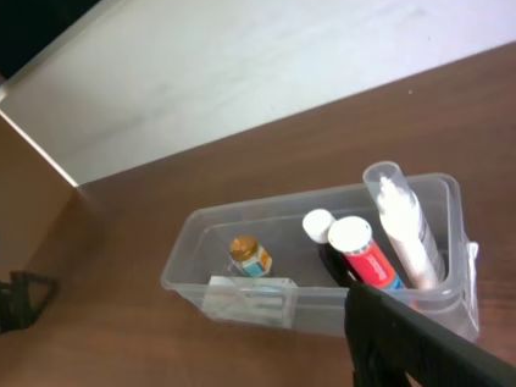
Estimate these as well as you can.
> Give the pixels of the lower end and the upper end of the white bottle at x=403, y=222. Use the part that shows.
x=433, y=287 and x=377, y=163
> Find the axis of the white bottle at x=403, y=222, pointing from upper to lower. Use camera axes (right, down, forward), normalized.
x=0.41, y=0.83, z=0.38
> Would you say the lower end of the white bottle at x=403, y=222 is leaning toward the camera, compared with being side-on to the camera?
No
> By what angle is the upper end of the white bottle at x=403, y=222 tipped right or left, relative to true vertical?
5° right
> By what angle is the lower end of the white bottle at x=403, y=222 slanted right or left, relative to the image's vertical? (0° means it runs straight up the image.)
24° right
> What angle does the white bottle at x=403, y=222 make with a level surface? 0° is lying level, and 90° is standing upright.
73°
